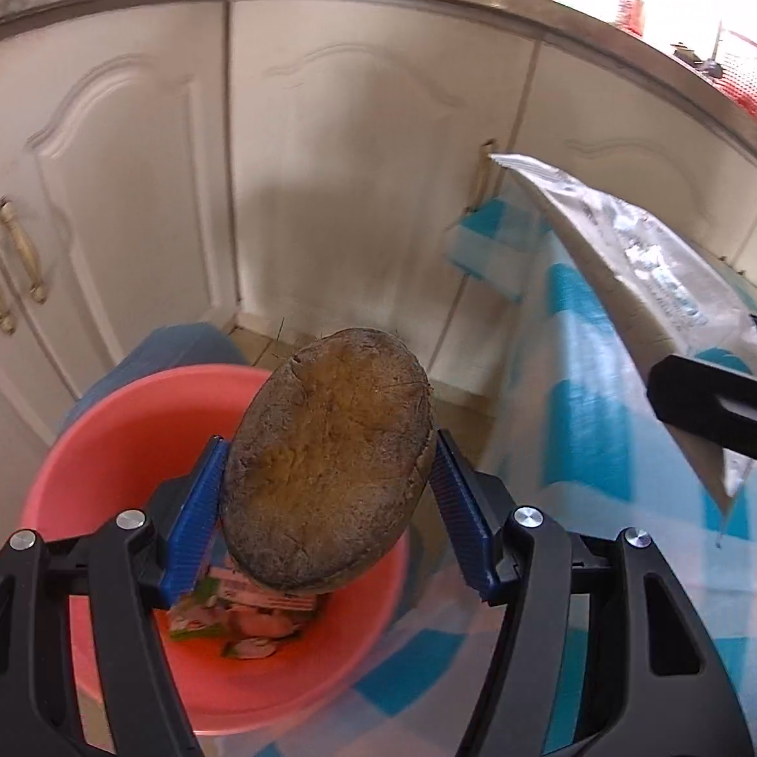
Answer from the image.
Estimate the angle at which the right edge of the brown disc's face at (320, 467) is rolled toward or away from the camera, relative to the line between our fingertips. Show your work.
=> Normal (right, down, forward): [-0.07, -0.64, -0.76]
Line between the fingertips: [0.99, 0.00, 0.14]
Result: Toward by 10 degrees.
